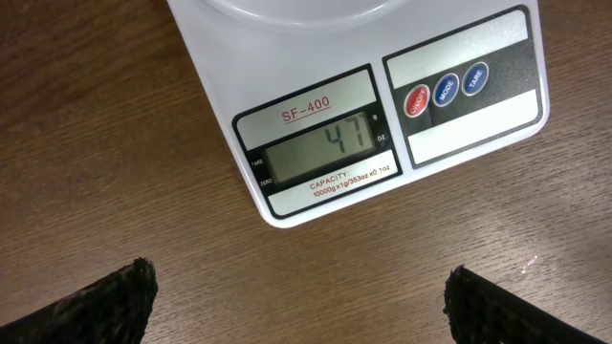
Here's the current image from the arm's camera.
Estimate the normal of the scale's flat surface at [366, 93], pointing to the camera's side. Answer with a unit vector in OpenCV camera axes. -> x=0.06, y=0.26, z=-0.96
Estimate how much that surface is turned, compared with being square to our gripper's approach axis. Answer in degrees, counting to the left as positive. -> -4
